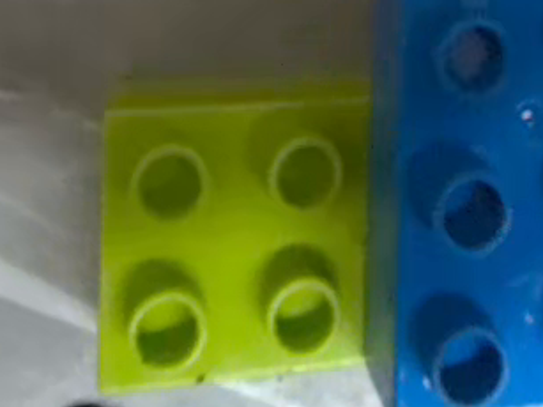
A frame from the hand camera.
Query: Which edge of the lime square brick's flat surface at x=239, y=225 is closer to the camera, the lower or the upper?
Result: The upper edge.
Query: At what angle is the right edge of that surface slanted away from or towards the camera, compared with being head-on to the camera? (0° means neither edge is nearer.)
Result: 4° away from the camera.
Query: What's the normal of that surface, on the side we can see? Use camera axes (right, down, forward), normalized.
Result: (0.10, 0.28, -0.95)
